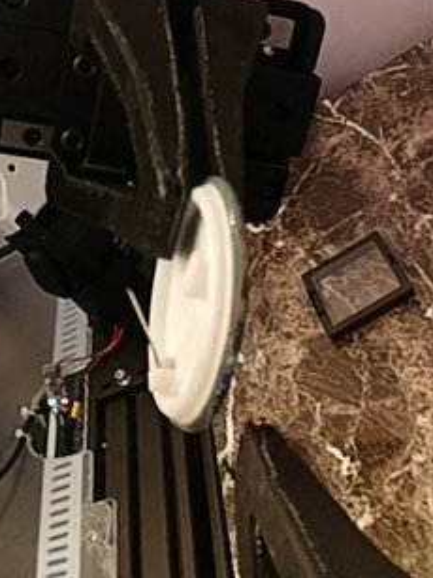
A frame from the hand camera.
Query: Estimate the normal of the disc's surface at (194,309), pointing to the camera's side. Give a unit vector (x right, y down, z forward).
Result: (-0.91, -0.08, -0.41)
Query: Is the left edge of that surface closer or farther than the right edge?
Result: farther
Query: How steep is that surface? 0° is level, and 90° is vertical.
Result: 43 deg
